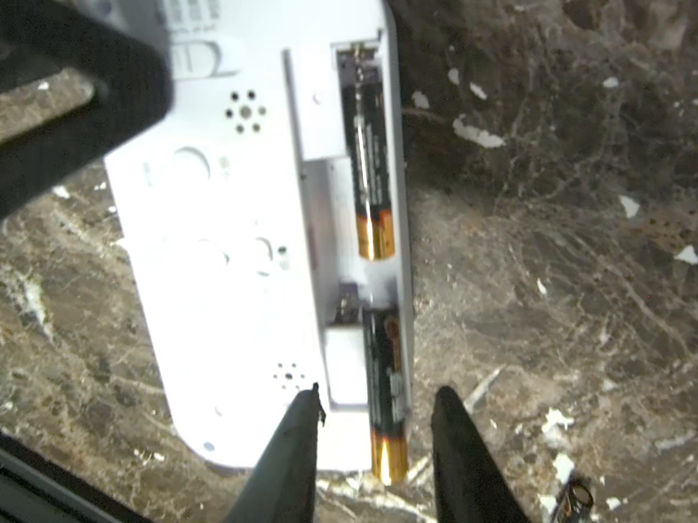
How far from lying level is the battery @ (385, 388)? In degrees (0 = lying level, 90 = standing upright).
10°.
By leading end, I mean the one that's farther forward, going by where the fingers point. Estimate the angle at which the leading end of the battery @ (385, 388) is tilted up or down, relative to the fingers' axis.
69° up.
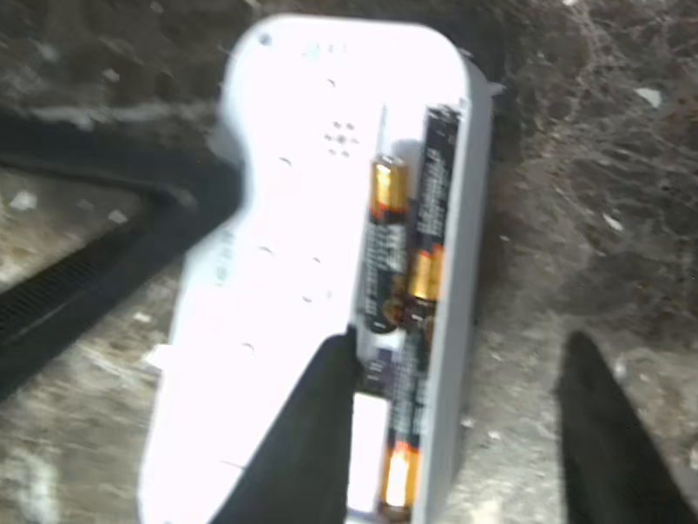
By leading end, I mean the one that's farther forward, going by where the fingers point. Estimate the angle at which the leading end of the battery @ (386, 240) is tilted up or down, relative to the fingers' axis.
52° up.
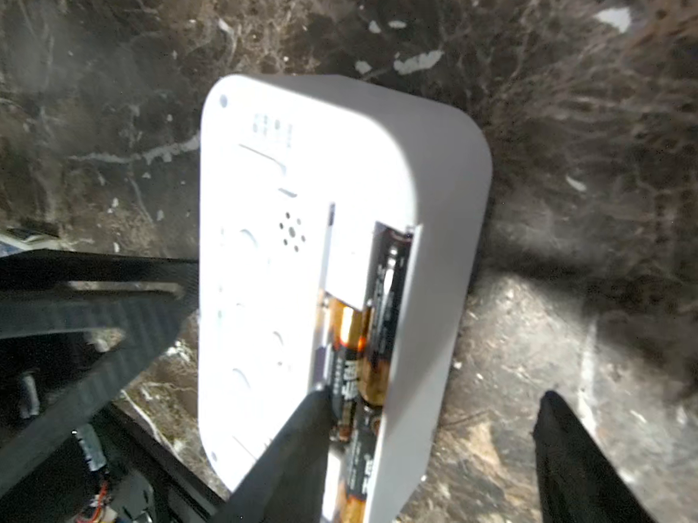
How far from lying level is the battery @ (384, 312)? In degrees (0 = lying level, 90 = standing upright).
3°.
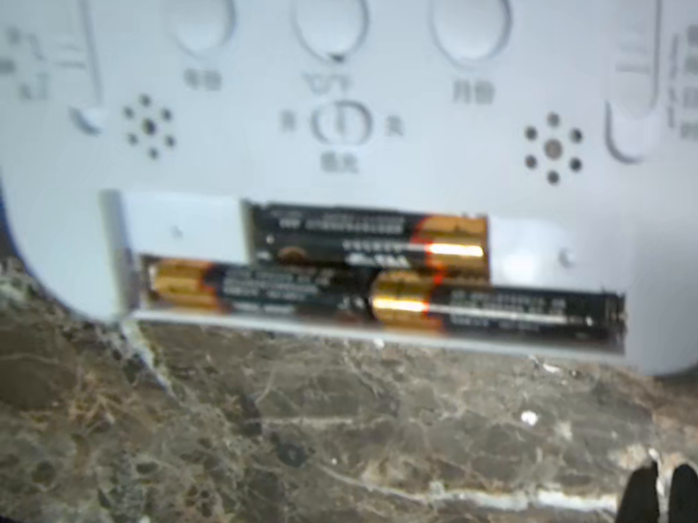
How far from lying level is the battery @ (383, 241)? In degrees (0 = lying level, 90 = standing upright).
1°.
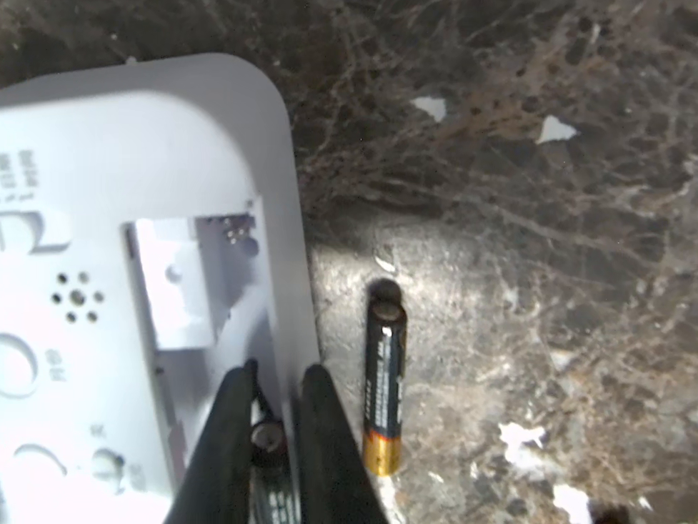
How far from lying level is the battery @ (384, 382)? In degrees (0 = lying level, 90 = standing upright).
2°.
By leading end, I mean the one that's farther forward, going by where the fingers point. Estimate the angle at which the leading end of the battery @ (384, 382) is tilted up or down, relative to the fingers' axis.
75° up.
